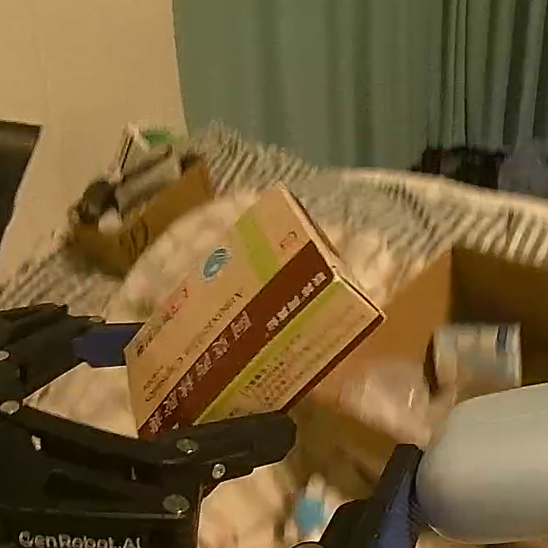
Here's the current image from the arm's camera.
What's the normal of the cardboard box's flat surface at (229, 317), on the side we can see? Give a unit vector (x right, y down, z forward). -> (-0.63, -0.51, -0.59)
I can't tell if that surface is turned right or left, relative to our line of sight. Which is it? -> Left
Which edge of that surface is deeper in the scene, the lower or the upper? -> Upper
